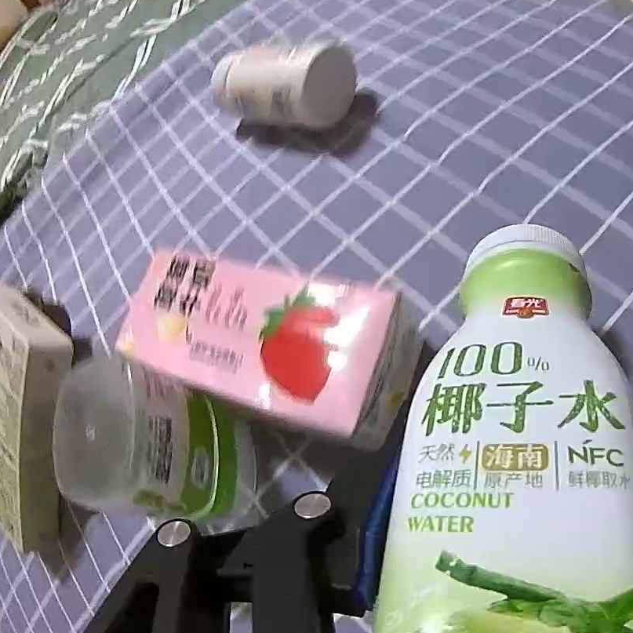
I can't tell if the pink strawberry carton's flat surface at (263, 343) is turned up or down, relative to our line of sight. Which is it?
Up
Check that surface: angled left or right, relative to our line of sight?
Left
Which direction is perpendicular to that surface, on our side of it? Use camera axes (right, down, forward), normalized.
[-0.42, -0.41, -0.81]
